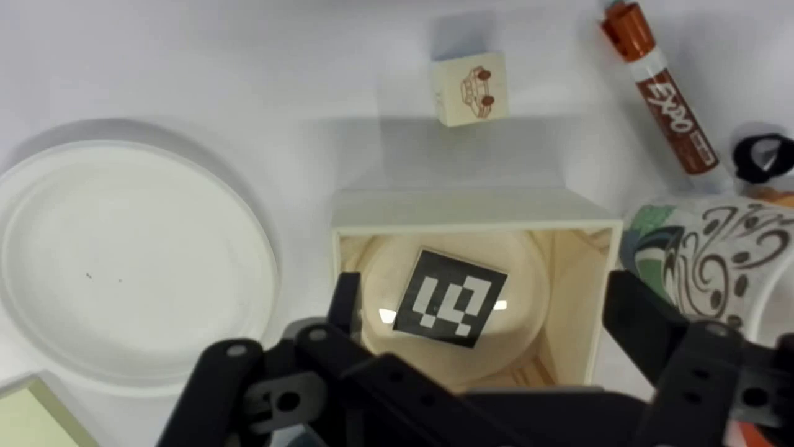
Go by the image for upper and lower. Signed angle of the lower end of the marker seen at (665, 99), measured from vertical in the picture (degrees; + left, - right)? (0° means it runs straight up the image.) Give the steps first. Ends: lower (718, 198); upper (613, 1)
Result: -28
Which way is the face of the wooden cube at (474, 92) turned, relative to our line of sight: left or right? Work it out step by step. Normal (right, down, forward): x=0.07, y=0.26, z=-0.96
Result: Right
